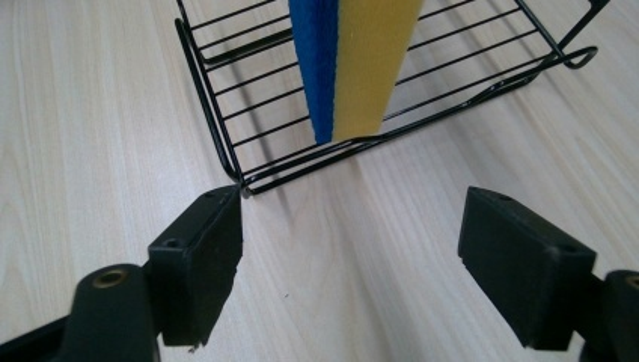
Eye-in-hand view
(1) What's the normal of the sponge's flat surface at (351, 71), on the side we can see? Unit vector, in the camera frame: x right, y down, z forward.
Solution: [0.21, 0.94, -0.28]
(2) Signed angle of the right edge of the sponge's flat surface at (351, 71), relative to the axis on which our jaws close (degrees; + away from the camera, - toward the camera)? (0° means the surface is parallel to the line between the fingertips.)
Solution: 12
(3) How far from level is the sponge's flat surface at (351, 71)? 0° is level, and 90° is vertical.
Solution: 88°
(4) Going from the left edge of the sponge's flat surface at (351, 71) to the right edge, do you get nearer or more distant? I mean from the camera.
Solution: more distant
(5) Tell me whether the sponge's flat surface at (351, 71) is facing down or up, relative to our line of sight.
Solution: down
